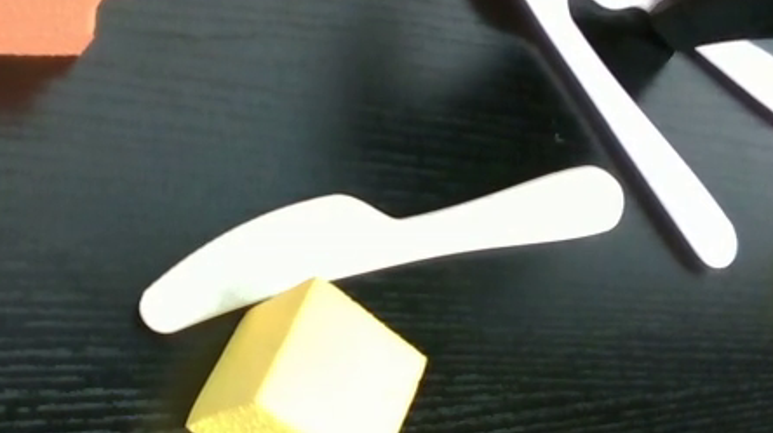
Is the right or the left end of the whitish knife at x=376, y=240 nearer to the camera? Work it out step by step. Ends: right x=623, y=197; left x=133, y=281
Axis, left to right (right, down, forward): (0.76, -0.11, 0.65)
Result: The left end
